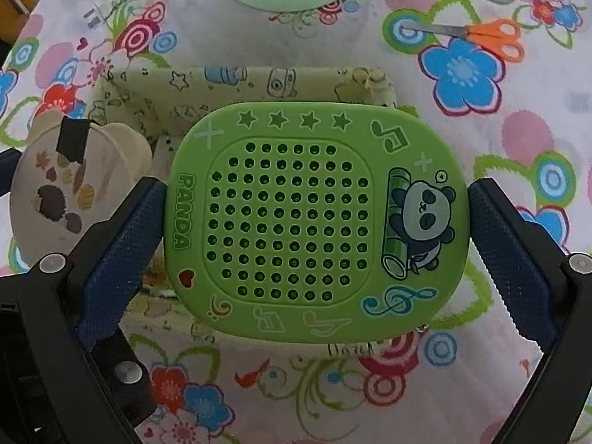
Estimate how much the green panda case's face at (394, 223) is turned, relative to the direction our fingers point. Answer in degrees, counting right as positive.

0

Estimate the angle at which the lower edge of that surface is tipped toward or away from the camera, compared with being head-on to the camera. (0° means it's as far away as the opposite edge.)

2° toward.

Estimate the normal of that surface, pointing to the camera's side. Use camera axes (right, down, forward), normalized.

[-0.06, -0.04, -1.00]

